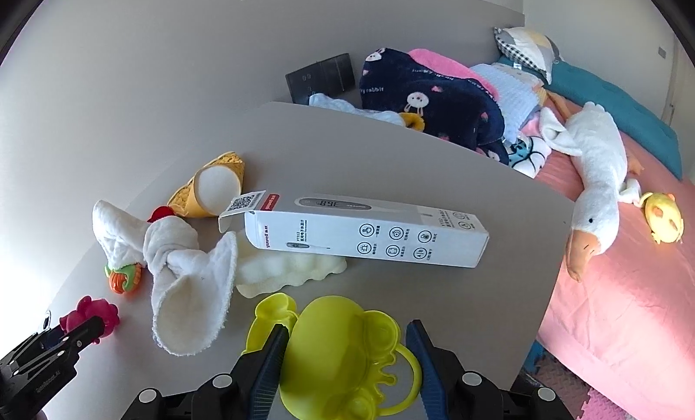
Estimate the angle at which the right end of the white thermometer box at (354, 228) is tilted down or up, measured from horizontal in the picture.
7° down
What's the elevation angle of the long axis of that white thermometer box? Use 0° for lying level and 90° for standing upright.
13°
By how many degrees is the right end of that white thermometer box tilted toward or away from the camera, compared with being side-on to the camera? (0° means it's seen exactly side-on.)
2° away from the camera
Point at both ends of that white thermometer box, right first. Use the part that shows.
(487, 246) and (219, 215)
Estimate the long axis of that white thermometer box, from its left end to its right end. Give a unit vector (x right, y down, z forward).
[0.99, 0.12, 0.00]
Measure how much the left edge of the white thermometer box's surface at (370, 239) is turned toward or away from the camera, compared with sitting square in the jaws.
2° away from the camera
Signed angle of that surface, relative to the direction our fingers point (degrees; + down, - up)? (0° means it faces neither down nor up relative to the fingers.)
20
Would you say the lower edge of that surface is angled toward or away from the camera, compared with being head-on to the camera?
away from the camera
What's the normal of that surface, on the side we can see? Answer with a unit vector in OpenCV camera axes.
[-0.04, 0.40, -0.92]
